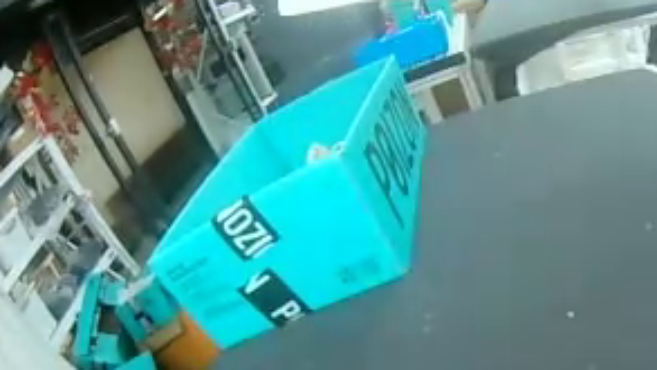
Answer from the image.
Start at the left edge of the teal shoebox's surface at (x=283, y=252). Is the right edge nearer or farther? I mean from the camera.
Nearer
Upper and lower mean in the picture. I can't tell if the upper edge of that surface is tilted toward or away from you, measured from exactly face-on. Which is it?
Toward
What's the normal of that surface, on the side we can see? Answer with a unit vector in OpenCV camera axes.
x=-0.19, y=0.47, z=-0.86
